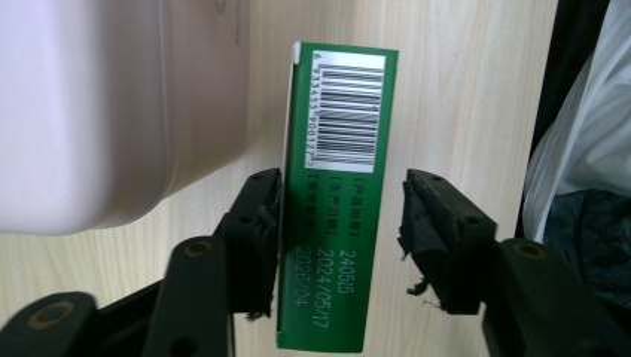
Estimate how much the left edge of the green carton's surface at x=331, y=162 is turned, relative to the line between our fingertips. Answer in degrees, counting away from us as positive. 3
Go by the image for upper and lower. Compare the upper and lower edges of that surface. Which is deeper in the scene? the lower edge
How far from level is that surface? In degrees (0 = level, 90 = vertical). 1°
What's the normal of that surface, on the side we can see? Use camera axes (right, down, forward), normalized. (-0.05, 0.20, -0.98)
